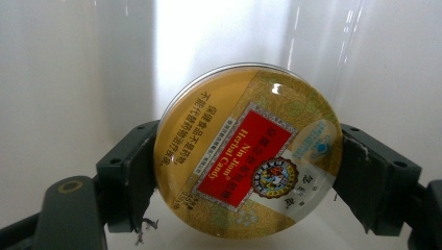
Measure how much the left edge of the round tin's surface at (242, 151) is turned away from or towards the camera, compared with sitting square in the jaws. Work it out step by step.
Normal (right, down, forward): x=0.04, y=0.30, z=-0.95
Line between the fingertips: x=1.00, y=0.01, z=0.01
Result: 2 deg towards the camera
